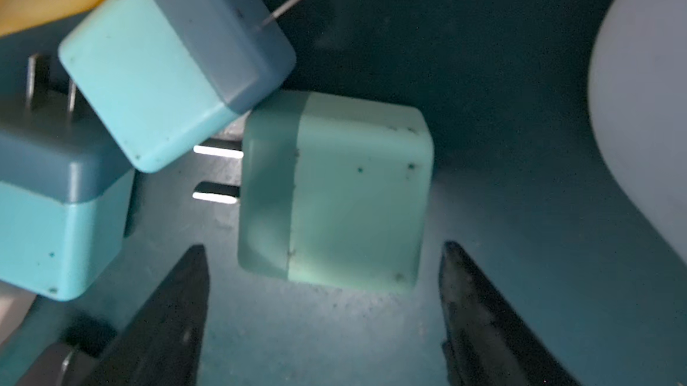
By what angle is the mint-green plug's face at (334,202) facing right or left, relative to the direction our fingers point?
6° left
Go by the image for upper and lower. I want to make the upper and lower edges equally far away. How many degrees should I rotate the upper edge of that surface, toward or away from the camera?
turn it 26° away from the camera
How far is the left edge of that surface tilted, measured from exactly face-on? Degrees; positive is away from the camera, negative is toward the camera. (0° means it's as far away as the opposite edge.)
3
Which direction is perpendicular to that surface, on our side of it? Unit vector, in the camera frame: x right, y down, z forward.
(-0.03, 0.42, -0.91)
